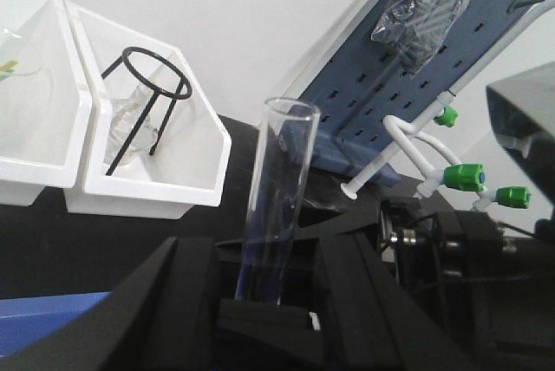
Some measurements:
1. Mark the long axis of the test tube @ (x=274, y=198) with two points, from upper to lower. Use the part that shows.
(x=291, y=99) and (x=256, y=302)
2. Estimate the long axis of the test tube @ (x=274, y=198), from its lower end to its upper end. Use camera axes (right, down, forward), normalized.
x=0.15, y=-0.87, z=-0.48
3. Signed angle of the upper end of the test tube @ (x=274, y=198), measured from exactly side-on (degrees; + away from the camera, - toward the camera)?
-32
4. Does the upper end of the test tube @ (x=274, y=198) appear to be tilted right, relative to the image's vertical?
yes
